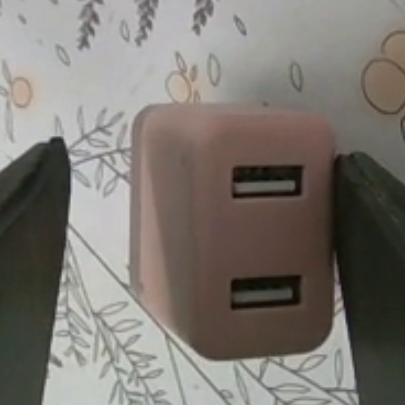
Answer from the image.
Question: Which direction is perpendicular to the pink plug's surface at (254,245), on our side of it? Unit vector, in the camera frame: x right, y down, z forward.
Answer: x=0.24, y=0.16, z=-0.96

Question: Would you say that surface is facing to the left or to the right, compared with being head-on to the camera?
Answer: Right

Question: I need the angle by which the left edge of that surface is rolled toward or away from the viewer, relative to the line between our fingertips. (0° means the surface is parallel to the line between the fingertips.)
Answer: 14 degrees toward

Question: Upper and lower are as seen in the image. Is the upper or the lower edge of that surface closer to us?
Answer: Upper

